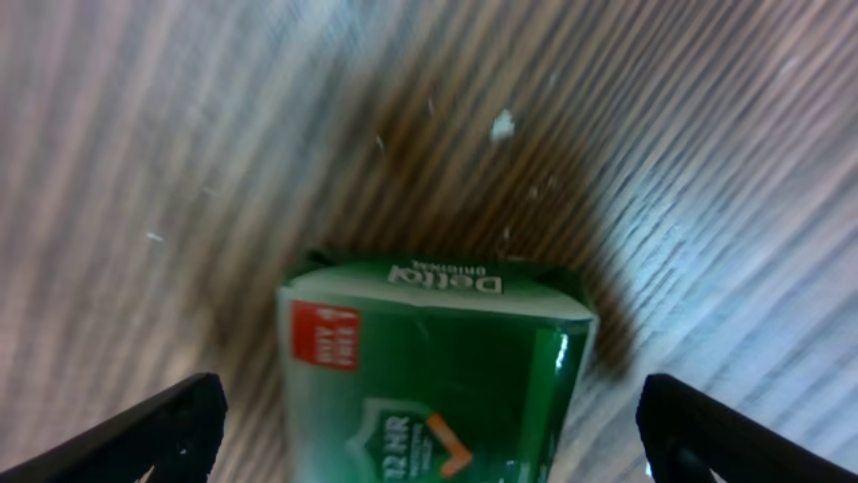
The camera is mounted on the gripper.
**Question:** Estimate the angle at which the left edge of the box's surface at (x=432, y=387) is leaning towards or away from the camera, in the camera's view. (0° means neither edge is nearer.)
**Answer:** 5 degrees away from the camera

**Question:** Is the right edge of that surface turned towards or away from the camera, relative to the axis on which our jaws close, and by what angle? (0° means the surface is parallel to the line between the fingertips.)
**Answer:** 5 degrees towards the camera

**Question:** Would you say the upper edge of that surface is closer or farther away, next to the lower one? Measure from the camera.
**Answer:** Closer

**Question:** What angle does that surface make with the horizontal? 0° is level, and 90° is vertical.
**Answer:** 6 degrees

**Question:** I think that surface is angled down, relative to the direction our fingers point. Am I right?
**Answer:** No

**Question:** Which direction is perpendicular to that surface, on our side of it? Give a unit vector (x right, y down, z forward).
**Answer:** (-0.08, 0.27, -0.96)

